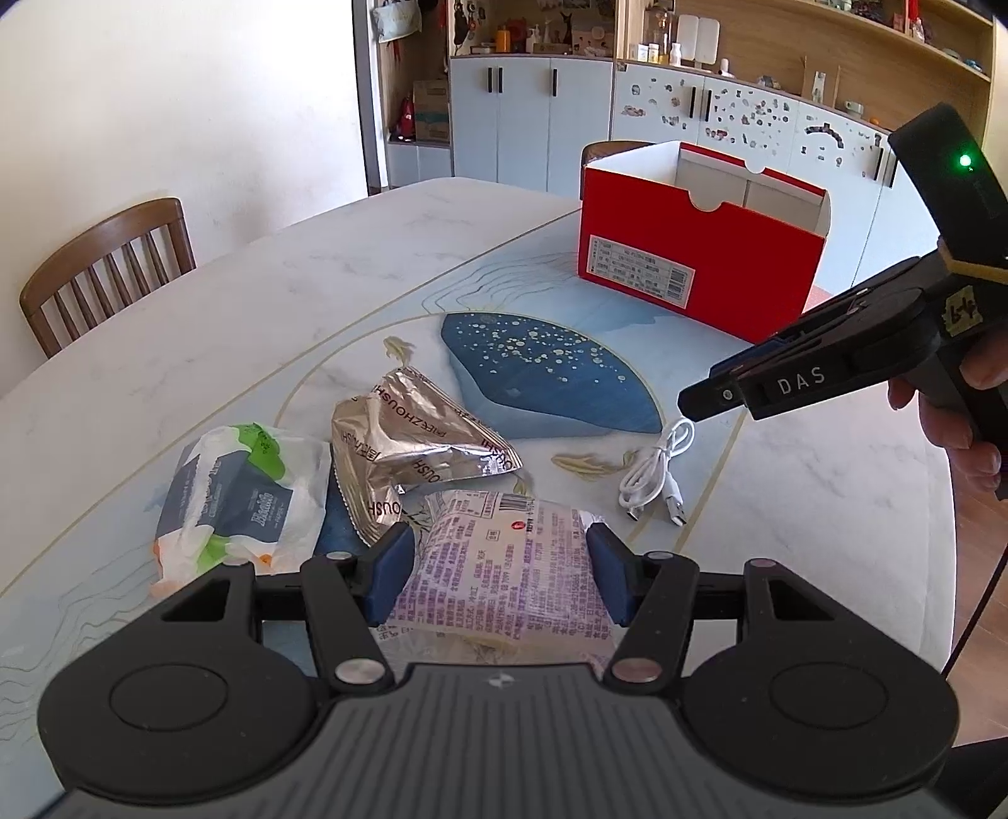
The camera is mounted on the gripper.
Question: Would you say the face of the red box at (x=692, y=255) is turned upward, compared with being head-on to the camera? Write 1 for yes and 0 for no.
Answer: 0

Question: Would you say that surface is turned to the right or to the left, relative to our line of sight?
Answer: to the left

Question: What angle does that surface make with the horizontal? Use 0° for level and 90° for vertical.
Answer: 90 degrees

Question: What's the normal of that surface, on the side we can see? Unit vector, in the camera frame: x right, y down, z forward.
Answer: x=-0.58, y=0.55, z=-0.60

